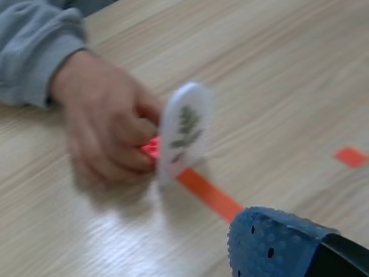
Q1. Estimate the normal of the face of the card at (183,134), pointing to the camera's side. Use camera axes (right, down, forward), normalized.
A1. (0.69, 0.57, -0.45)

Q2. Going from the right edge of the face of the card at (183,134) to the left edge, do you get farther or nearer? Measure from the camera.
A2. Nearer

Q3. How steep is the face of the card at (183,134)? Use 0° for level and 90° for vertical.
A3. 86°

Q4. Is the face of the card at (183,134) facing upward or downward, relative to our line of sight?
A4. Downward

